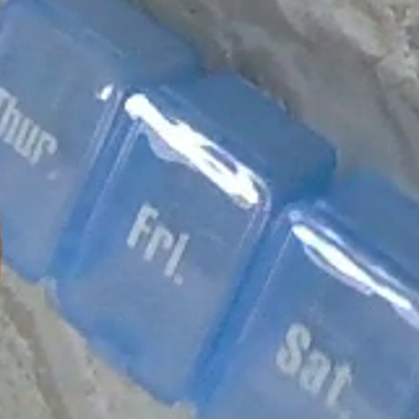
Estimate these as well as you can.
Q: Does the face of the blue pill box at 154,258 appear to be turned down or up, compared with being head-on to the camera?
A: down
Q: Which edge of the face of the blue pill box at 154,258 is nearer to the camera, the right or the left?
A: right
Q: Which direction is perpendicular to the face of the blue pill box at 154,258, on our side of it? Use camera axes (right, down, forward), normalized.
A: [-0.55, 0.27, -0.79]
